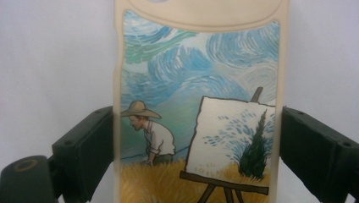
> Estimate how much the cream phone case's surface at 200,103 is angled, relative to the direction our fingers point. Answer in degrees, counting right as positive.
1
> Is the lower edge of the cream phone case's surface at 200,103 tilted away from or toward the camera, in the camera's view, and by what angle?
Away by 2 degrees.
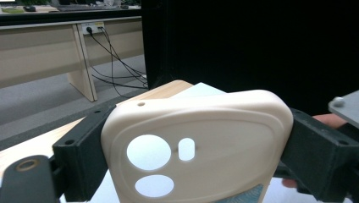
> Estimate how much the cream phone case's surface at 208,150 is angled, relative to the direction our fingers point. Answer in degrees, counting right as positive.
4
